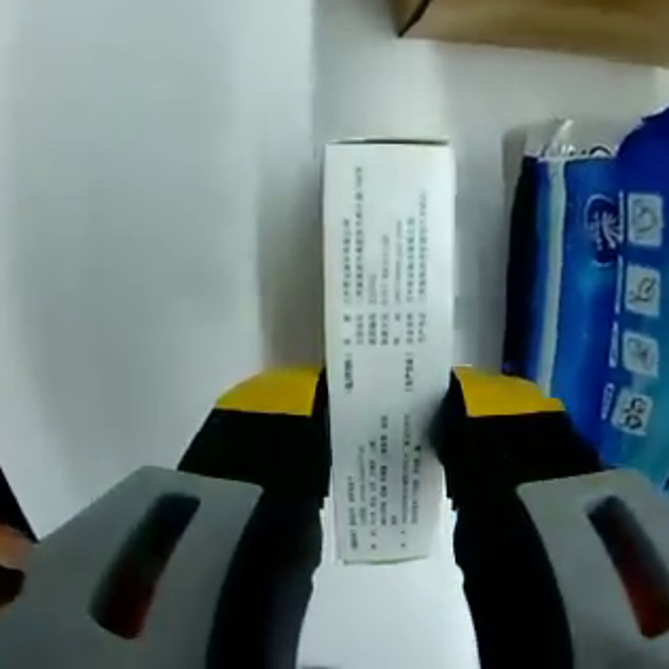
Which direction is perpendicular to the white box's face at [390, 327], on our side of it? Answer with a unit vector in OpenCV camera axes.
x=-0.04, y=0.20, z=-0.98
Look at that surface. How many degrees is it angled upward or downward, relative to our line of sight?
11° down.
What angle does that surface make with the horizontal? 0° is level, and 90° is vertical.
10°.
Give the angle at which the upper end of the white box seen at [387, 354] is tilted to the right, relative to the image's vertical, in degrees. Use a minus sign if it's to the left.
1
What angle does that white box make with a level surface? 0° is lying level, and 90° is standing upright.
8°.
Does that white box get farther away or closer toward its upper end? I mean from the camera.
Closer.
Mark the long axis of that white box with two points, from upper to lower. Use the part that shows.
[387, 140] and [383, 563]
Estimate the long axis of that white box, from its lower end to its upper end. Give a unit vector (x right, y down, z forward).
x=0.00, y=-0.98, z=-0.20
